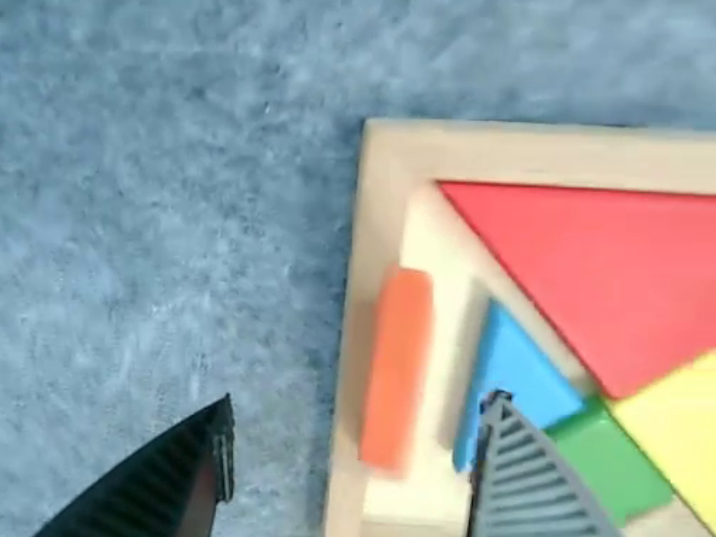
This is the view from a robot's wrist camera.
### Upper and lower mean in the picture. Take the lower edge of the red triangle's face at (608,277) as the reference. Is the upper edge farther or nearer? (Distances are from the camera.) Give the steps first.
Normal (right, down, forward): (0.05, 0.41, -0.91)
Result: nearer

